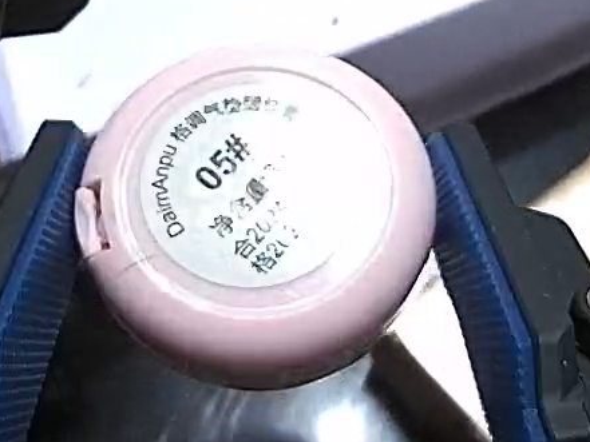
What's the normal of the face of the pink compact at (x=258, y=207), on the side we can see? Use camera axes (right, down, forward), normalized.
[-0.02, -0.31, -0.95]
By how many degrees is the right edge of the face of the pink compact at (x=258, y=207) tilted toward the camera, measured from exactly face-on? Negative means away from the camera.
3
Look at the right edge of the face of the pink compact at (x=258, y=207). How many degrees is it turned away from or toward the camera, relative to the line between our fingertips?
3° toward the camera
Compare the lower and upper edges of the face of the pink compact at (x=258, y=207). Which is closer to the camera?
The lower edge
